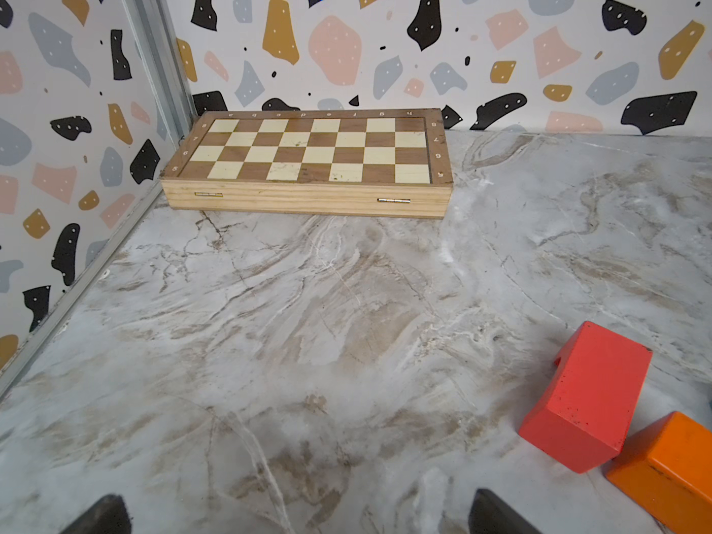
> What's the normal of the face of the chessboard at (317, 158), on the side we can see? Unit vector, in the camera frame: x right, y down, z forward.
(0.06, -0.73, -0.68)
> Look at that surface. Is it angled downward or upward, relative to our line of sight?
Upward.
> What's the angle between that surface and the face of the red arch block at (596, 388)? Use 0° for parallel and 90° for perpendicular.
0°.
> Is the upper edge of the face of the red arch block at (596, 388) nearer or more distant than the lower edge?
More distant.
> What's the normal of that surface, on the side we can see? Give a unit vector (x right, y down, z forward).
(0.07, -0.73, -0.68)
